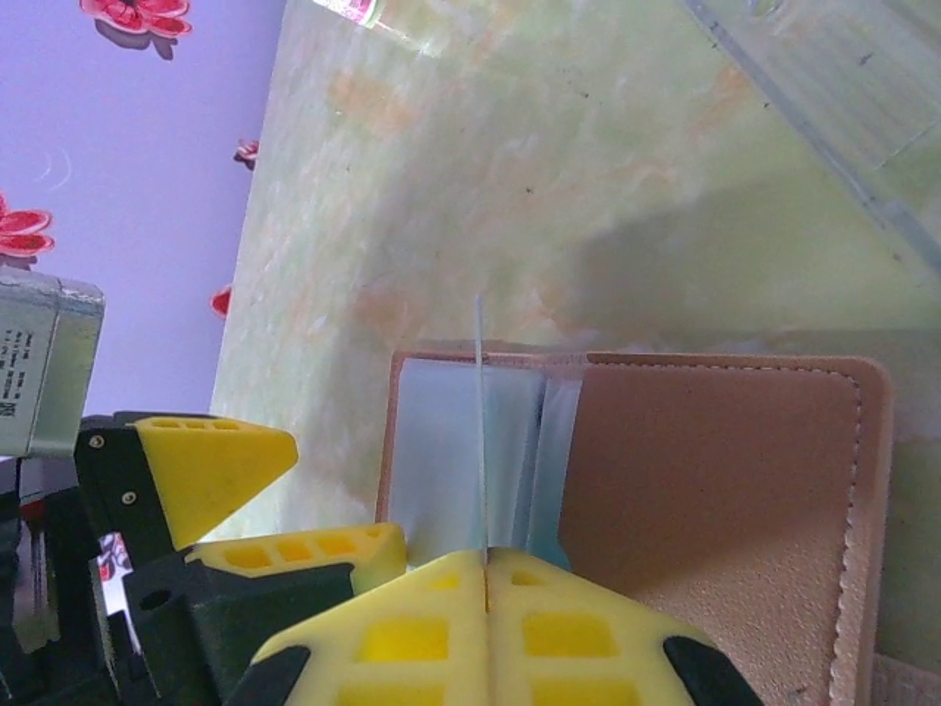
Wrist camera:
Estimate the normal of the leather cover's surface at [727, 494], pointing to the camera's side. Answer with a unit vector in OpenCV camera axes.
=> [-0.81, -0.14, -0.57]
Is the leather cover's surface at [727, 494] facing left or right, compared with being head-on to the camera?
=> left
